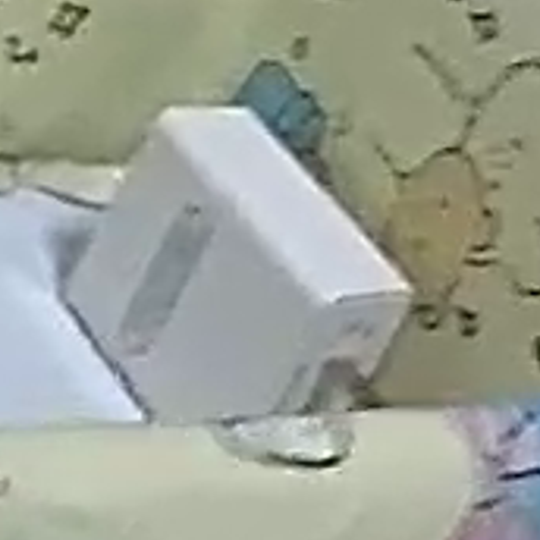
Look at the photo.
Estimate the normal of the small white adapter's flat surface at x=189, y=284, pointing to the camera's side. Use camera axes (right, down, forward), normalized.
(-0.59, 0.02, -0.81)
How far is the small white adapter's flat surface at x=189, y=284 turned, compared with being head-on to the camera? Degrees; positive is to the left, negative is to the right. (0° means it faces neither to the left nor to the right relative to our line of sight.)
38
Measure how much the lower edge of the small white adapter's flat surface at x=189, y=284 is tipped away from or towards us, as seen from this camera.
2 degrees away from us.
